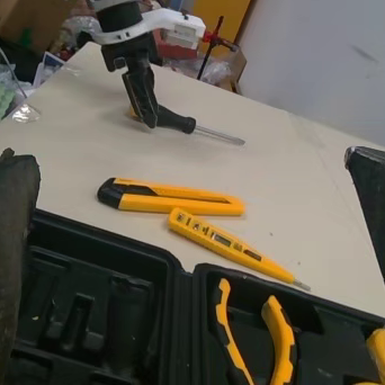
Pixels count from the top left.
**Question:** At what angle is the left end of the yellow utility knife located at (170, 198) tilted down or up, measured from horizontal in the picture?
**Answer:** Up by 6°

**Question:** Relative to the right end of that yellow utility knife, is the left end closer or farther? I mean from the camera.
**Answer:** Closer

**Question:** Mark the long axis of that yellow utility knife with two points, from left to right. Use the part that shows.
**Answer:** (97, 191) and (244, 206)

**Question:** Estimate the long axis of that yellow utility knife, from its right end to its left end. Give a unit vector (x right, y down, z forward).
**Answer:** [-0.85, -0.09, -0.52]

